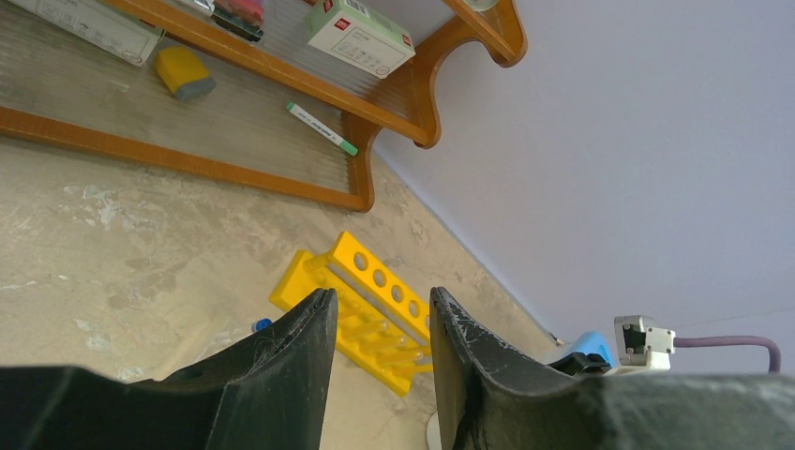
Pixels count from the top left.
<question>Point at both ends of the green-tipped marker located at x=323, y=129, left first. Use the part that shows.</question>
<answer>x=288, y=104 and x=356, y=153</answer>
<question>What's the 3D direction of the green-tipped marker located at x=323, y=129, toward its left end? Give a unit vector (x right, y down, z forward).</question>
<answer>x=-0.70, y=-0.44, z=-0.56</answer>
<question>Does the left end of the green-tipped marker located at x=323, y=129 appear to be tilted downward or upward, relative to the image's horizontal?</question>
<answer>Upward</answer>
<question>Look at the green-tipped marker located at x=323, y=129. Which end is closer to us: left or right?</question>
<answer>The left end</answer>
